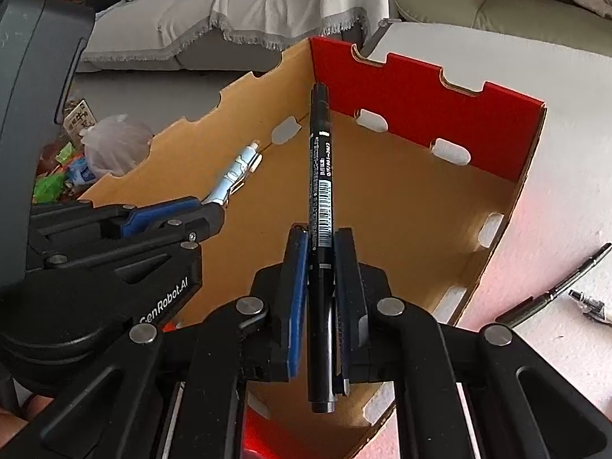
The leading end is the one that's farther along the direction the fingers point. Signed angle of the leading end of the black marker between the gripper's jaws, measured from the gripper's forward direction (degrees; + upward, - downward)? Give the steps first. Ends: upper (320, 83); lower (321, 412)
Axis, lower to upper (right, down, forward): x=0.02, y=-0.92, z=0.39
Fingers: x=0.04, y=-0.47, z=0.88
Result: 39
